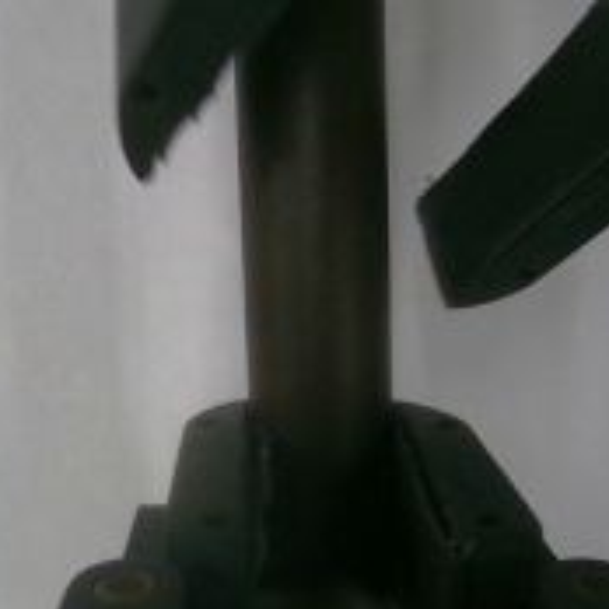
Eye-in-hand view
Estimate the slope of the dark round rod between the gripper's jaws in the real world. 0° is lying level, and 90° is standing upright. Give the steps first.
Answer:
Ends: lower (x=326, y=471); upper (x=301, y=4)
Axis, upper to lower (right, down, forward): x=0.06, y=1.00, z=0.01
Up: x=0.14, y=0.03, z=-0.99
Result: 2°
